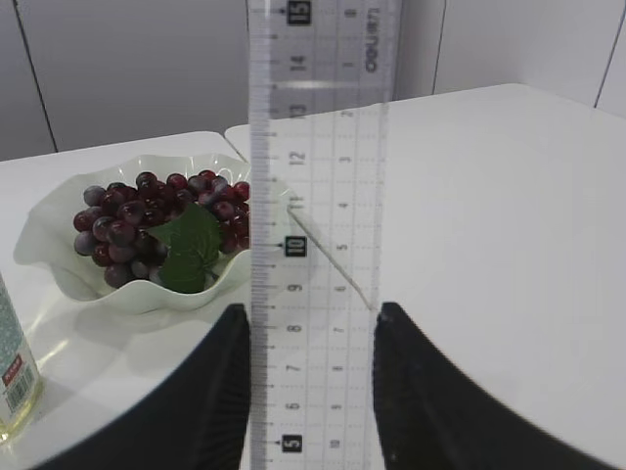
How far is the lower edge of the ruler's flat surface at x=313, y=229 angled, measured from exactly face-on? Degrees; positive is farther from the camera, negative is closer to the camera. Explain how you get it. Normal (right, down, forward): (0.02, 0.23, -0.97)
Result: 13
